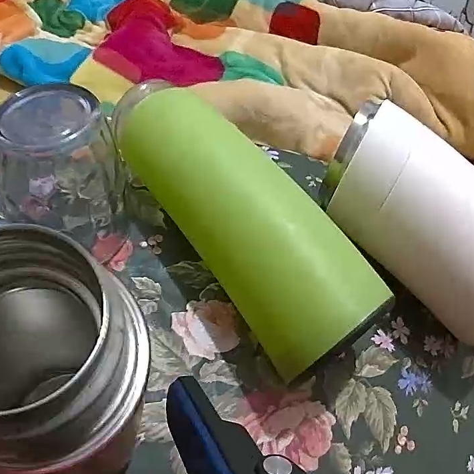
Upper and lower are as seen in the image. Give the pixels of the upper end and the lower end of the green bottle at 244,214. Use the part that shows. 124,96 and 347,345
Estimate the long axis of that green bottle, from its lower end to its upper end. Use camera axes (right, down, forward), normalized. x=-0.61, y=-0.70, z=0.38
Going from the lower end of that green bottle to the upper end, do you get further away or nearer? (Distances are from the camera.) further away
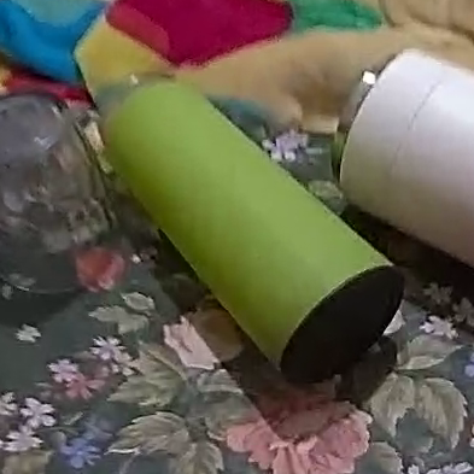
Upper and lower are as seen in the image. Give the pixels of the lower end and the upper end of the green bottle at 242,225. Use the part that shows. 366,352 and 120,94
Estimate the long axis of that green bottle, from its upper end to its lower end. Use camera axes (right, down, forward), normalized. x=0.56, y=0.61, z=-0.56
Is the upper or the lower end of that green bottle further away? upper
